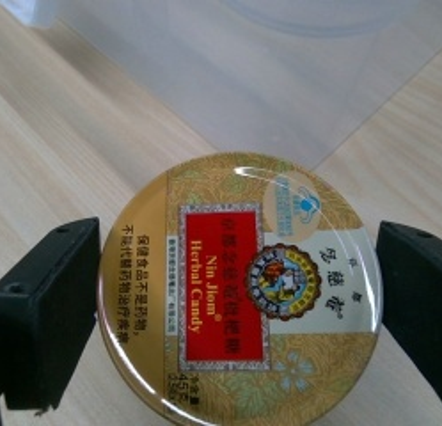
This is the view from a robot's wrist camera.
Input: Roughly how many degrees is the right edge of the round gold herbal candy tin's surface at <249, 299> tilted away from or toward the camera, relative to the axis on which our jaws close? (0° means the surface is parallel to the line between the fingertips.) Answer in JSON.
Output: {"direction": "toward", "degrees": 3}
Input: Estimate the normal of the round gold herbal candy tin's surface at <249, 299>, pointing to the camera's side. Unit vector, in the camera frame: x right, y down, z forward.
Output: [0.01, -0.33, -0.94]
